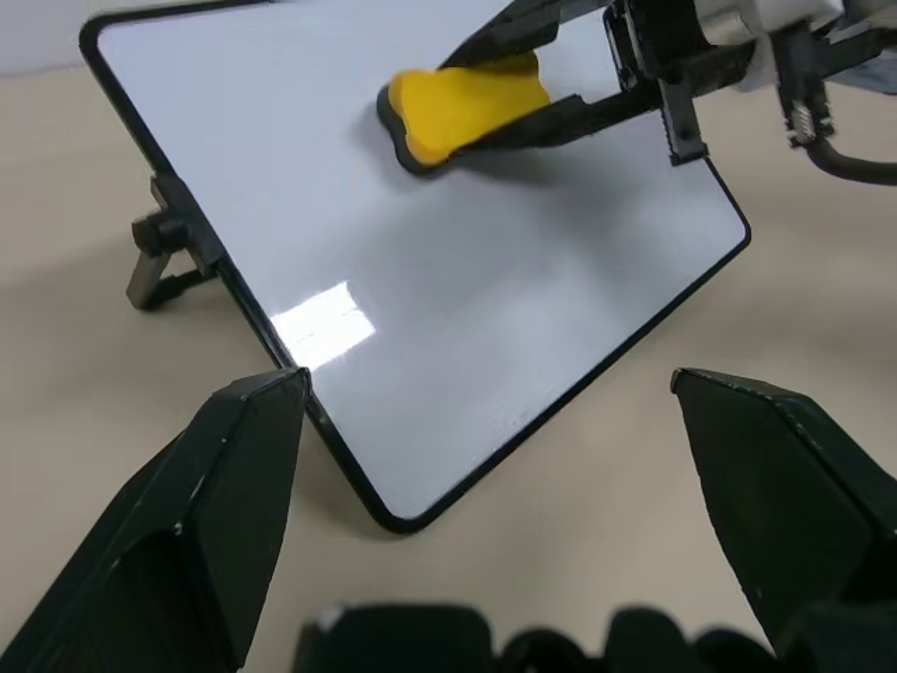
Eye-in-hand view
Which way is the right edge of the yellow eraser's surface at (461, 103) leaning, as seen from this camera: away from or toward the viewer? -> Away from the viewer.
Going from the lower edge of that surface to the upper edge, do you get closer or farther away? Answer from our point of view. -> Farther away.
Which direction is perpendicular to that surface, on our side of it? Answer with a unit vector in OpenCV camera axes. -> (0.37, -0.11, -0.92)
